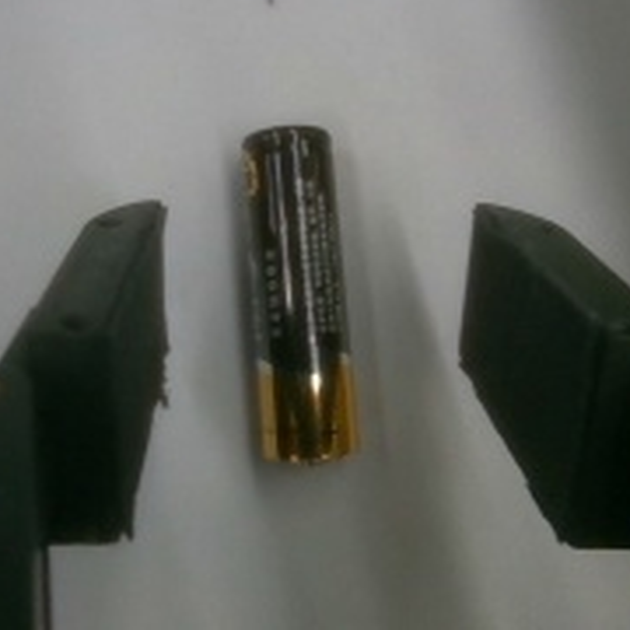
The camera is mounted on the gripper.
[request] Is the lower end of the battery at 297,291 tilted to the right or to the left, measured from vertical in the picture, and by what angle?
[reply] right by 5 degrees
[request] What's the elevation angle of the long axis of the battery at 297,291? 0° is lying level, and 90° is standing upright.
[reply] 2 degrees
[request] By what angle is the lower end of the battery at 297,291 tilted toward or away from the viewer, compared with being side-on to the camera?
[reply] toward by 4 degrees
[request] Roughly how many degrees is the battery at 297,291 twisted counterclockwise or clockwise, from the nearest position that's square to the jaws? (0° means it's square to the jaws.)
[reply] CCW by 6 degrees
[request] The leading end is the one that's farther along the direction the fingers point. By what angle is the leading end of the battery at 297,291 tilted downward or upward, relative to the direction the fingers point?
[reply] up by 62 degrees
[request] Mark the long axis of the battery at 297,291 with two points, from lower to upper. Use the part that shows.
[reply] 313,462 and 282,126
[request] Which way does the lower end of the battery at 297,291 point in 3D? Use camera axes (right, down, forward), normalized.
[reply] [0.09, 1.00, -0.04]
